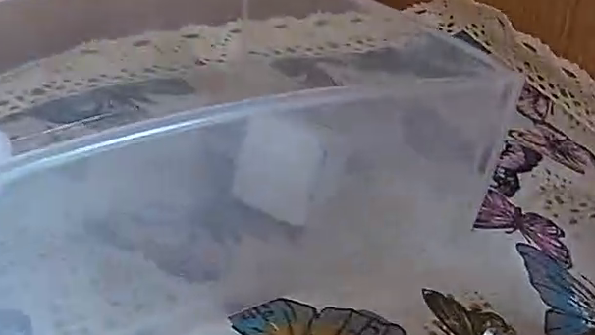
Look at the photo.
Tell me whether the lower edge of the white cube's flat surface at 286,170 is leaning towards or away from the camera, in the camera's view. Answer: away
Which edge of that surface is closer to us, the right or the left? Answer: left
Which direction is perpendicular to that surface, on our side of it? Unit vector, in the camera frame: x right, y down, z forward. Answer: [0.59, 0.54, -0.60]
